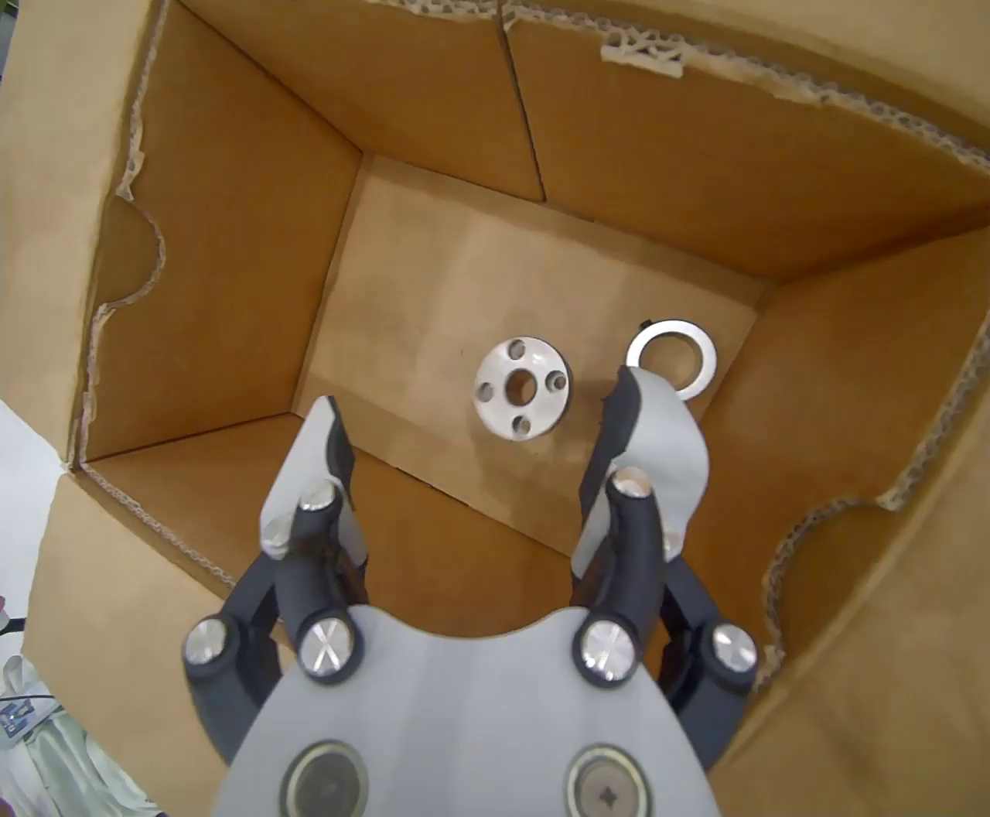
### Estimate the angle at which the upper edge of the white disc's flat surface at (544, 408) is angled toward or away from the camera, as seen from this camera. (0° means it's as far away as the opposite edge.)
3° toward

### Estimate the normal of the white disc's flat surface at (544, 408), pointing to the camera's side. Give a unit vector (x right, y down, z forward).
x=-0.25, y=0.05, z=-0.97

